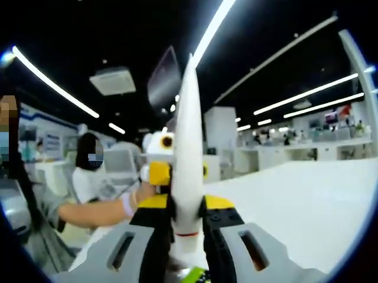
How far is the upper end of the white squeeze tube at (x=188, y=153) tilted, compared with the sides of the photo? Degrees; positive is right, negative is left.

1

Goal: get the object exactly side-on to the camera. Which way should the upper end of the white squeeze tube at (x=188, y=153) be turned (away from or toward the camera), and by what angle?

Turn it toward the camera by 5°.

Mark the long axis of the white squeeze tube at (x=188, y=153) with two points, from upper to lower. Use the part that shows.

(x=190, y=54) and (x=185, y=251)

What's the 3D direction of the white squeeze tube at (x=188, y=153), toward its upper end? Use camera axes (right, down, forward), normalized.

(0.02, -0.99, 0.14)

